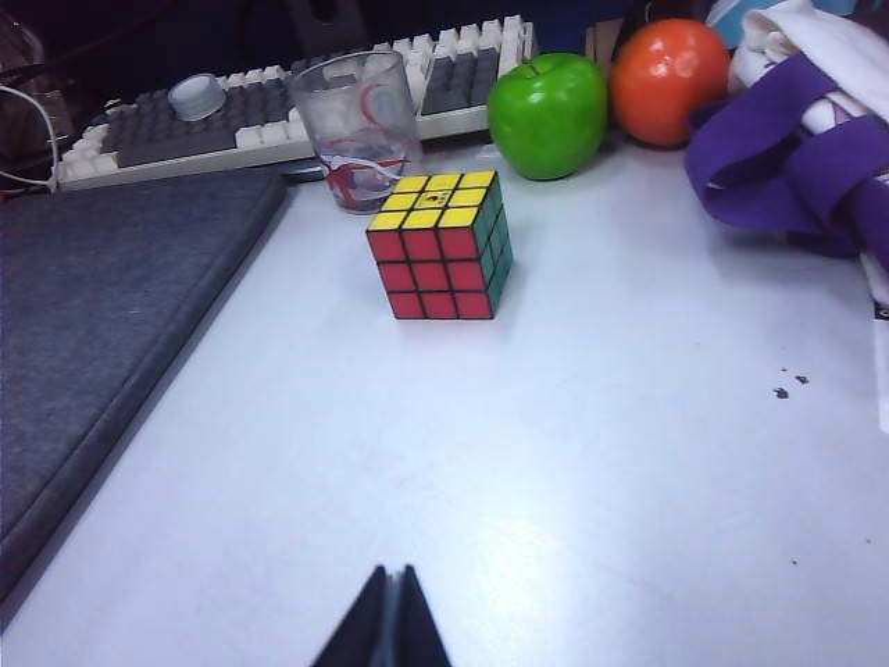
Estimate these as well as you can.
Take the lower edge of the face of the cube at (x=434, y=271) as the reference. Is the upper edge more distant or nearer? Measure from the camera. nearer
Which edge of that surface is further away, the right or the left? left
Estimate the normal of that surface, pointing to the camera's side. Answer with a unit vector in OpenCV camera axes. x=-0.27, y=0.65, z=-0.71
